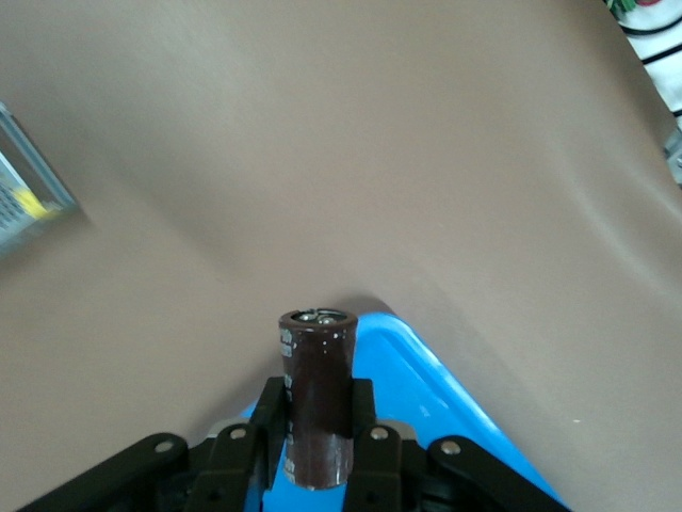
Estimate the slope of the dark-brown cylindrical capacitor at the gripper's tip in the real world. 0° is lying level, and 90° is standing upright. 2 degrees.
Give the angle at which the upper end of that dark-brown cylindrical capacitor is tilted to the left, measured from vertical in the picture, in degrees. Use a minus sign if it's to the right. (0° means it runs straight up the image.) 1
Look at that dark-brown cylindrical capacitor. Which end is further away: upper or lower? Lower.
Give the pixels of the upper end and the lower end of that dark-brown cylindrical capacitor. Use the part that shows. (317, 308) and (319, 488)
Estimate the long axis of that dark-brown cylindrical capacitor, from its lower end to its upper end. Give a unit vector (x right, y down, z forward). x=0.00, y=-0.99, z=-0.16
